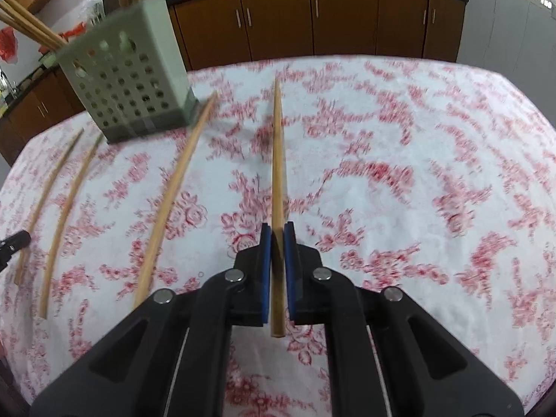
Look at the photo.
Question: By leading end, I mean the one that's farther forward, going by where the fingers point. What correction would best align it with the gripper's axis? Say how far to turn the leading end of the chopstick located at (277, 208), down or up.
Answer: Turn it down by 33°

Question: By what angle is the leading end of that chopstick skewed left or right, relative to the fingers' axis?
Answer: 0°

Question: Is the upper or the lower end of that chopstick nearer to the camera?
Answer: The lower end

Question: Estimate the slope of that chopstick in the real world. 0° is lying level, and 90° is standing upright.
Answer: 1°

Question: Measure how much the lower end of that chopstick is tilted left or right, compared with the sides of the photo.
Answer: 0°

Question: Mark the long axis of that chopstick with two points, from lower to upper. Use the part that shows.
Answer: (277, 337) and (277, 78)

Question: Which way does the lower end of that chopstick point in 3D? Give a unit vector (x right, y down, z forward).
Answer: [0.00, 0.83, -0.56]

